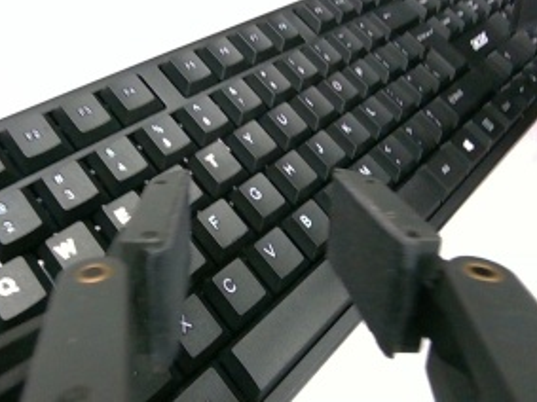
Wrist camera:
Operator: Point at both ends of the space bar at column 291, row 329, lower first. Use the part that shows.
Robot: column 237, row 384 and column 342, row 277
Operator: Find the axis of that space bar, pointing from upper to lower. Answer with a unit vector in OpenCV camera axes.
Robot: x=-0.67, y=0.49, z=-0.56
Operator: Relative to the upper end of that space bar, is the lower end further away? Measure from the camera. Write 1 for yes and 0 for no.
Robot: 0
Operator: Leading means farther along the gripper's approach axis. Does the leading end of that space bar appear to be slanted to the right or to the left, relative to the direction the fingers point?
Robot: Right.
